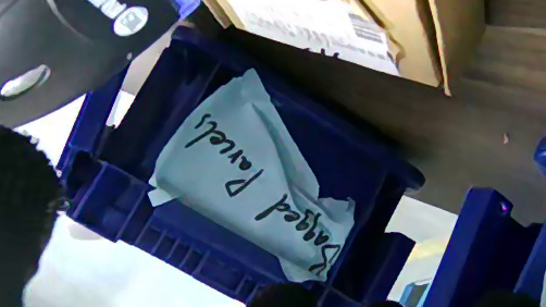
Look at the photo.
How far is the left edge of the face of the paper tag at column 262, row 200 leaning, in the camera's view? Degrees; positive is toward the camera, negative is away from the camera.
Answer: 6
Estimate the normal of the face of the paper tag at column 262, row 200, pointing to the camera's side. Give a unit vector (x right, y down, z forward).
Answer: [0.13, -0.12, -0.98]
